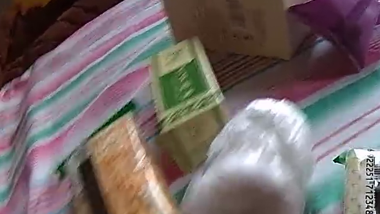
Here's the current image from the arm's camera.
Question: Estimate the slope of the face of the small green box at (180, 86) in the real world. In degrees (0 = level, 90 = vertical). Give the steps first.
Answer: Normal (right, down, forward): [-0.32, -0.71, -0.63]
Up: [-0.37, -0.69, -0.62]
Result: 3°.

